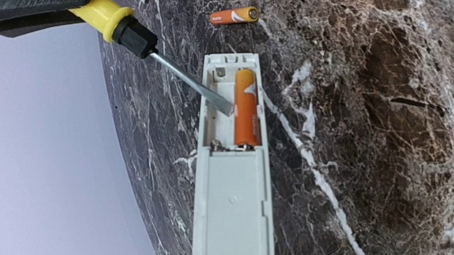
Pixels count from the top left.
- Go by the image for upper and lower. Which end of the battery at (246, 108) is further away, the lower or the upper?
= Upper.
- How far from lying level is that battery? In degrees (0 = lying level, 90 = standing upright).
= 29 deg.
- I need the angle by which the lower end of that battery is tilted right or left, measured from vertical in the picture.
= 0 deg.
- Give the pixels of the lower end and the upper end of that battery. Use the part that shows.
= (245, 148) and (246, 69)
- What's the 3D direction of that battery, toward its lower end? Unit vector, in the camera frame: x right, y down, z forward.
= x=-0.04, y=0.86, z=-0.51
